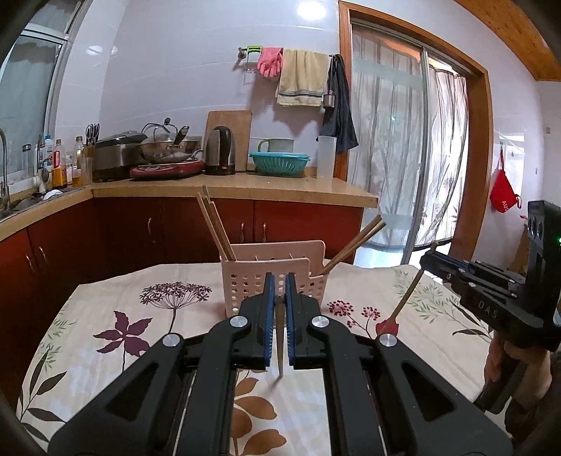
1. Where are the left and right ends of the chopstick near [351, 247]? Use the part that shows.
[318, 275] and [382, 218]
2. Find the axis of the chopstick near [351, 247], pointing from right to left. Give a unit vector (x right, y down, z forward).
[-0.60, 0.66, 0.46]
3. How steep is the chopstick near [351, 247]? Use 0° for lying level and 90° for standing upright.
54 degrees
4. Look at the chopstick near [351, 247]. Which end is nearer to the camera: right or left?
right
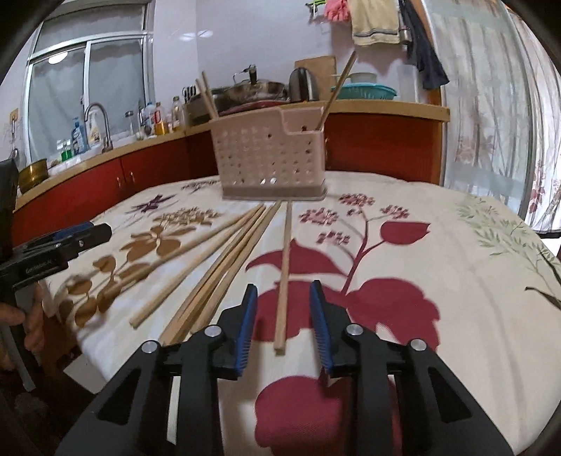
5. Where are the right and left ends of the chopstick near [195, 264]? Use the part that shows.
[262, 204] and [132, 326]
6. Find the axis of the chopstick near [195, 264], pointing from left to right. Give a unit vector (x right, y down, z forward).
[0.36, -0.45, 0.82]
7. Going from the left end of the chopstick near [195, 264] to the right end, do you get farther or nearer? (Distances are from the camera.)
farther
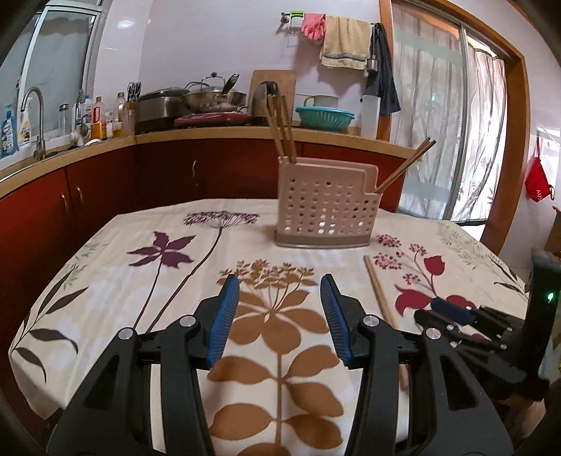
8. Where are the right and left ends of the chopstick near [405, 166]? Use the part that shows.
[433, 138] and [376, 193]
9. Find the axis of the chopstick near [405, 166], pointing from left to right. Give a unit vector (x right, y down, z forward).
[0.48, -0.54, -0.69]
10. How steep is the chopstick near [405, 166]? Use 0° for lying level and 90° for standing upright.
55 degrees
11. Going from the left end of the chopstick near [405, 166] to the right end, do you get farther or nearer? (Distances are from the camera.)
nearer
